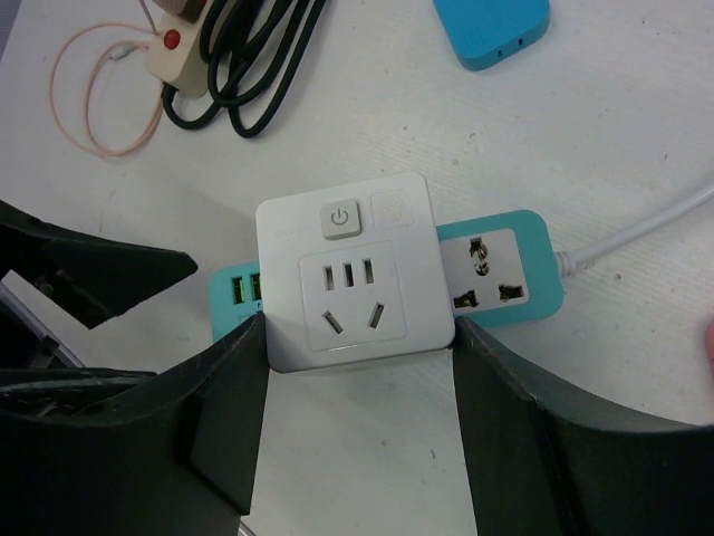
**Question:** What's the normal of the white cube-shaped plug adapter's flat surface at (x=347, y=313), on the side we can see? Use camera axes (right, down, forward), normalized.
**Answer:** x=-0.14, y=-0.23, z=-0.96

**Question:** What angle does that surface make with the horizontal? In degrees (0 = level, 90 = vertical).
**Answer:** 19 deg

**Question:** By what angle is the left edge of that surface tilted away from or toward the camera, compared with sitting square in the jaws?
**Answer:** Away from the camera by 7 deg

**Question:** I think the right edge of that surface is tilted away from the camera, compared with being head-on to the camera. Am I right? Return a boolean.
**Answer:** False

